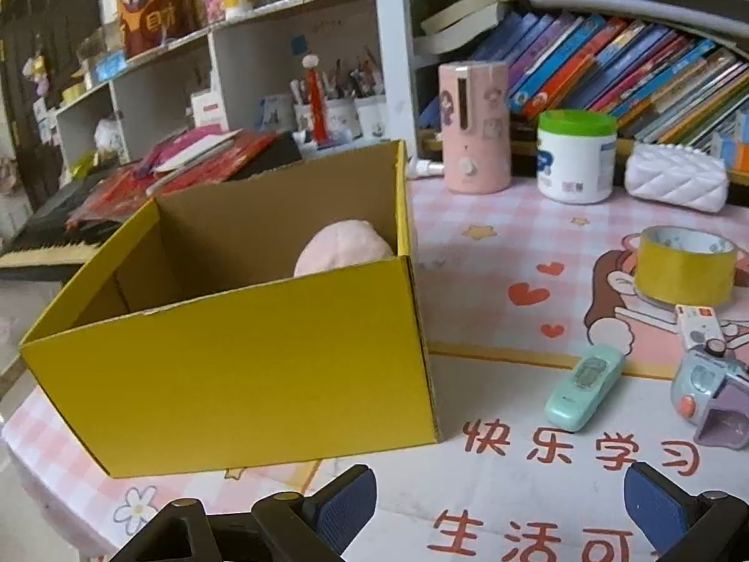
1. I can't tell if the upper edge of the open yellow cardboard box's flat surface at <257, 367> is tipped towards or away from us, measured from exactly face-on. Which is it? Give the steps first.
Normal (right, down, forward): (-0.01, 0.51, -0.86)
Result: Towards.
